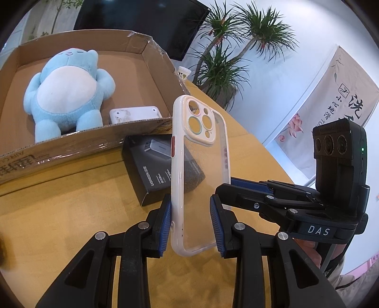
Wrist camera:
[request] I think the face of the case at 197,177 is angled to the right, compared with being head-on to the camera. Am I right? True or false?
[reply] true
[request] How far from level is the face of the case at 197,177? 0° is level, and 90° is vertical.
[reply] 36 degrees
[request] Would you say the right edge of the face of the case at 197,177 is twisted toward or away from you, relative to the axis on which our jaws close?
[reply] away from me
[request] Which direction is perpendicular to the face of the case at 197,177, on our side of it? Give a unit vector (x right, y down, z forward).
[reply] (0.68, -0.11, -0.73)
